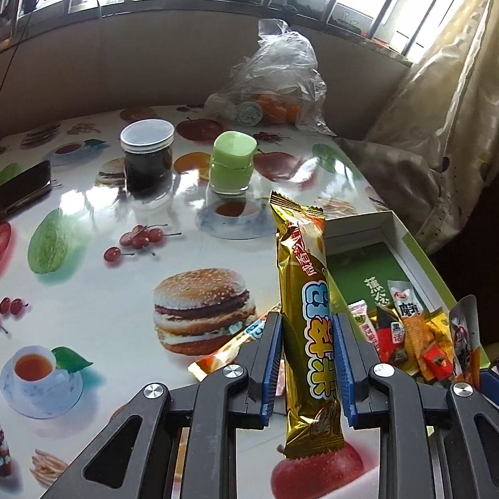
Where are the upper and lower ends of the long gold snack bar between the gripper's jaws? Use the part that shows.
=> (x=295, y=189) and (x=318, y=457)
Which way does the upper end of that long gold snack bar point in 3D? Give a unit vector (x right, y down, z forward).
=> x=0.01, y=-0.89, z=0.46
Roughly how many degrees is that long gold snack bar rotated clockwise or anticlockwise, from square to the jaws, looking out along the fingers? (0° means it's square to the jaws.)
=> 6° anticlockwise
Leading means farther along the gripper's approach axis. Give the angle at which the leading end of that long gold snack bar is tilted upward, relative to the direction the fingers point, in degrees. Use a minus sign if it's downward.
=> 48
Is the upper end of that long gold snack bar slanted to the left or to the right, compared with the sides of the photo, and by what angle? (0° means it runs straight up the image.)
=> 5° to the left
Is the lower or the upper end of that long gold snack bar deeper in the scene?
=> the upper end
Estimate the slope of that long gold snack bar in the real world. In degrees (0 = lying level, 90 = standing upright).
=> 9°
